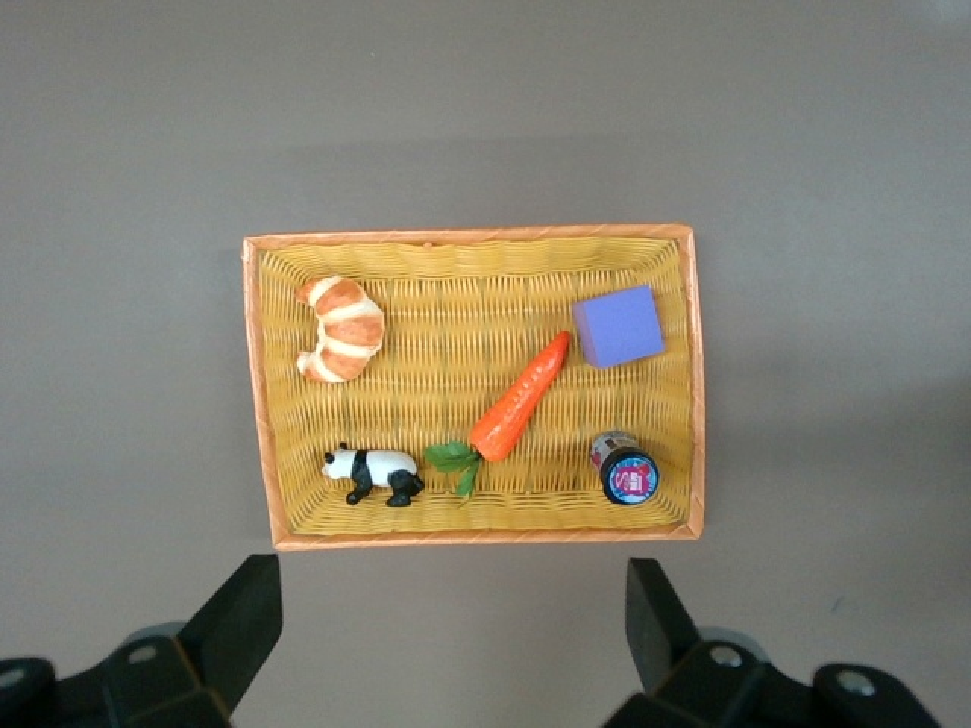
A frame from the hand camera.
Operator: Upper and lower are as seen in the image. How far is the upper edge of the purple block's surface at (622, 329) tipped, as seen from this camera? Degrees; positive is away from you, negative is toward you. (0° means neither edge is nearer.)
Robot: 0
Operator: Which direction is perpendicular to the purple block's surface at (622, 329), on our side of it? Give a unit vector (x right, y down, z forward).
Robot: (0.00, 0.06, -1.00)
